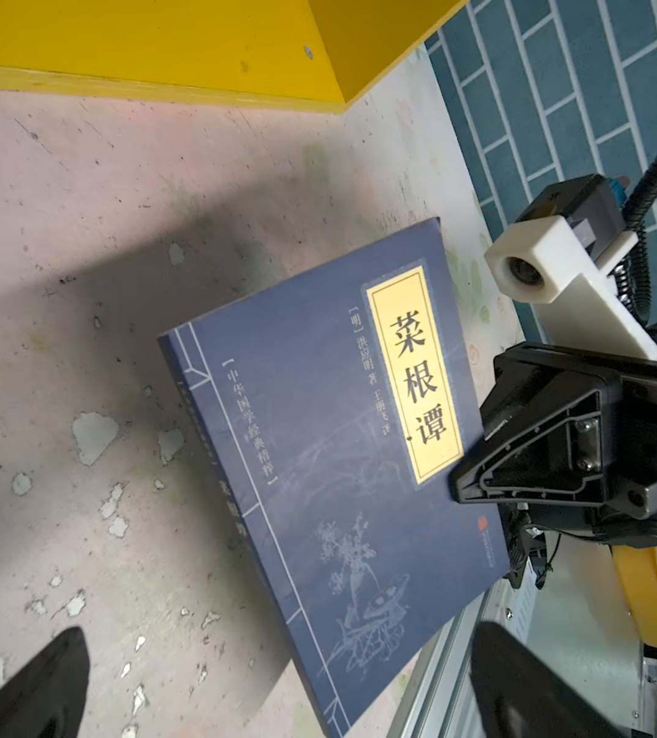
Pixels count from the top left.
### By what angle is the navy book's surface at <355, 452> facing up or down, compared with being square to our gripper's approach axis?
up by 20 deg

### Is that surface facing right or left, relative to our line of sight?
right

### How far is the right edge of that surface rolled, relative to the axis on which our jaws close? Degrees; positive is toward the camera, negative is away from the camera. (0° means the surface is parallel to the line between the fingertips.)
-25

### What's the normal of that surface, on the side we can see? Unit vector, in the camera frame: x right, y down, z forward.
x=0.54, y=0.04, z=-0.84

